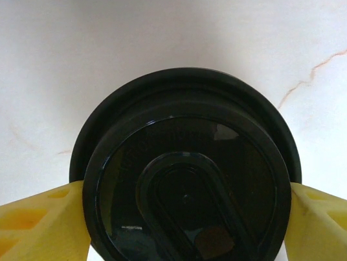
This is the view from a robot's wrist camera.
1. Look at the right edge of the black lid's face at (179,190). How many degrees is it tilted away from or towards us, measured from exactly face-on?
4 degrees away from us
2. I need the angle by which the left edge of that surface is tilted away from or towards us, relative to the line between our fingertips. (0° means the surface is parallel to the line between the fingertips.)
5 degrees towards us
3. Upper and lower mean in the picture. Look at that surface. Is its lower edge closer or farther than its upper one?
farther
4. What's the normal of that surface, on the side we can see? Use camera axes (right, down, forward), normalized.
[0.04, 0.22, -0.98]
